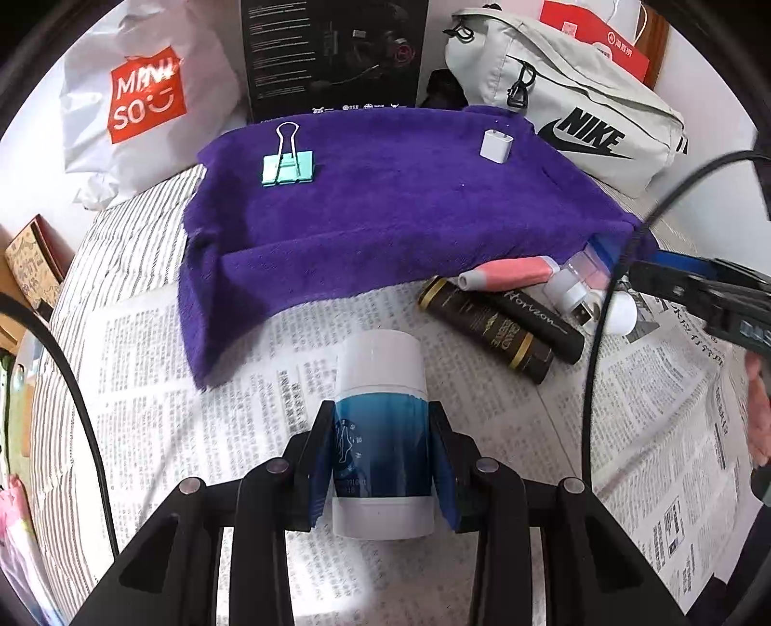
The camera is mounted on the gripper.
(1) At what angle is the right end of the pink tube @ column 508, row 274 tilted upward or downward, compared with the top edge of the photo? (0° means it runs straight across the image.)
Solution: up by 9 degrees
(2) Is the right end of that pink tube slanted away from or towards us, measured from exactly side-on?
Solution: away
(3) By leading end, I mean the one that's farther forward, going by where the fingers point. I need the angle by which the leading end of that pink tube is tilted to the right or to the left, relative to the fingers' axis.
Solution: right by 64 degrees
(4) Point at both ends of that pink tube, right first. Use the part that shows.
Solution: column 559, row 266 and column 457, row 283
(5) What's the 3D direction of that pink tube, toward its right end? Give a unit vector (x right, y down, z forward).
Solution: x=0.88, y=-0.20, z=0.42
